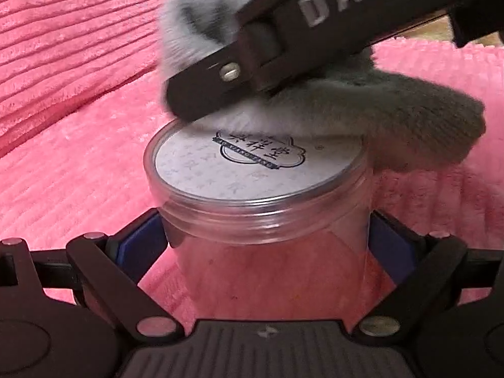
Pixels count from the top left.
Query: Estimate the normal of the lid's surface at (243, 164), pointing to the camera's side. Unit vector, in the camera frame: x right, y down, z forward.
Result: [-0.11, -0.81, -0.58]
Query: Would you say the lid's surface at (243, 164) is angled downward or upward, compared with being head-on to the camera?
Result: Up
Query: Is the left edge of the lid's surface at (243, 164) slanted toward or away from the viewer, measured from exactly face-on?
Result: Away
